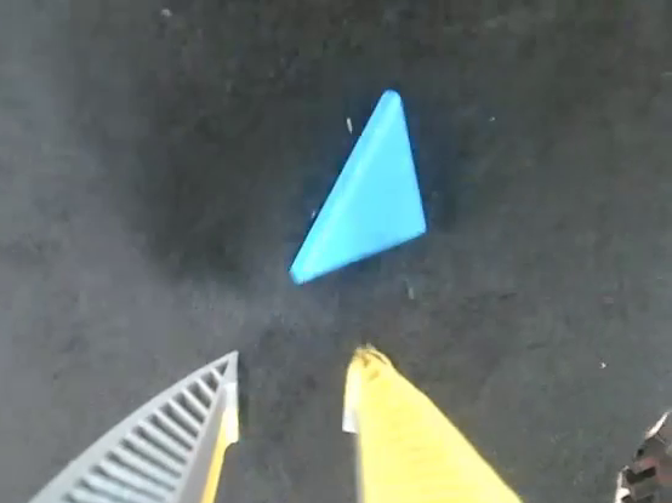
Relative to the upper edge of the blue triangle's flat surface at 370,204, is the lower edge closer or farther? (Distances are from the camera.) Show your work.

Normal (right, down, forward): x=0.28, y=0.34, z=-0.90
Result: Farther.

